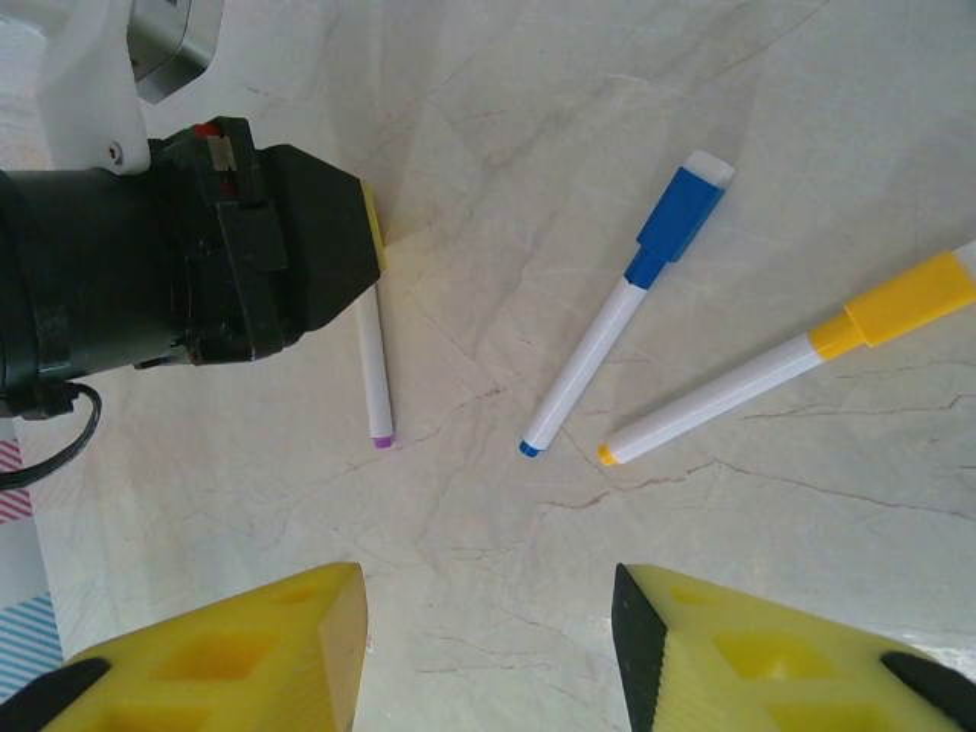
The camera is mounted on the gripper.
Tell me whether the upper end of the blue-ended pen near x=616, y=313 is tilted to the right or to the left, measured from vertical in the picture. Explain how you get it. Ends: upper x=716, y=158; lower x=524, y=453
Result: right
